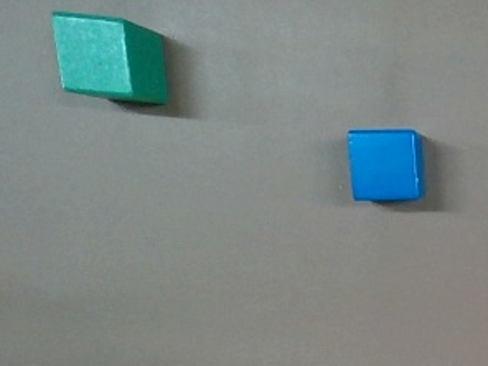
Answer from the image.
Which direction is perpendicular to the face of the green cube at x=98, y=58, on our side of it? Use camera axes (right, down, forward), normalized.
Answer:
(-0.35, 0.02, -0.94)
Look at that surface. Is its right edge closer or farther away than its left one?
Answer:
Closer.
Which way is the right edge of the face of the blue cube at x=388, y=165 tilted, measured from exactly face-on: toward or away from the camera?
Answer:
Toward.
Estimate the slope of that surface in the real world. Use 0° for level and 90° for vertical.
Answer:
0 deg.
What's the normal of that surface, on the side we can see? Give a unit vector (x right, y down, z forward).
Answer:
(-0.37, 0.03, -0.93)
